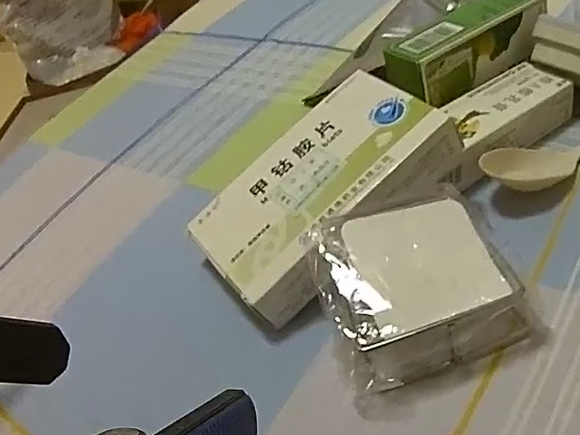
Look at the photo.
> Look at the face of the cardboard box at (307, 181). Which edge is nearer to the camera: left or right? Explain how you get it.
Normal (right, down, forward): x=-0.46, y=-0.57, z=-0.69
Result: right
